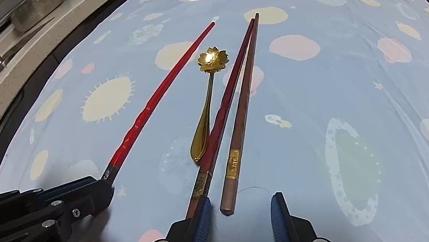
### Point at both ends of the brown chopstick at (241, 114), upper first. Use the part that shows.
(257, 14) and (226, 215)

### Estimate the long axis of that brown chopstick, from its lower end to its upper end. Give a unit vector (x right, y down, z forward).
(0.18, -0.76, 0.63)

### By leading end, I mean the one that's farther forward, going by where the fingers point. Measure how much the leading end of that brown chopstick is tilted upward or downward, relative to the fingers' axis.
Upward by 41°

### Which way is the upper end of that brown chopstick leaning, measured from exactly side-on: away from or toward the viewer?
Away from the viewer

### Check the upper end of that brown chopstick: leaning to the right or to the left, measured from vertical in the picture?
To the right

